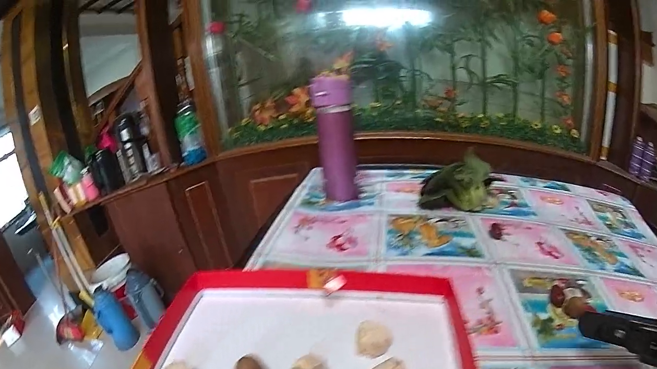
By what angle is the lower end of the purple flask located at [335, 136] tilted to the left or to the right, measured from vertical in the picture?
7° to the right.
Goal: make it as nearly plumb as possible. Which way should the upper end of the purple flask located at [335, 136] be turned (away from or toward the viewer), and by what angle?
Turn it 1° away from the viewer.
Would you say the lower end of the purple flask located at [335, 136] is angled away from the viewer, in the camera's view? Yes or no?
Yes.
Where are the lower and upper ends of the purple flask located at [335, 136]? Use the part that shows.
[343, 202] and [327, 72]
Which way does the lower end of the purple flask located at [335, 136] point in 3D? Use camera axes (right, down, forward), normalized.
[0.13, 0.94, 0.31]
